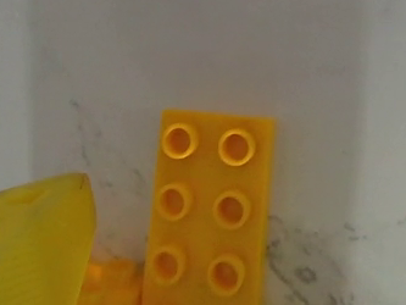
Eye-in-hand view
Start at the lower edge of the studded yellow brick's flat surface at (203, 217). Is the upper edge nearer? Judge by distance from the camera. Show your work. Normal (right, down, forward): (-0.24, 0.08, -0.97)
Result: Yes
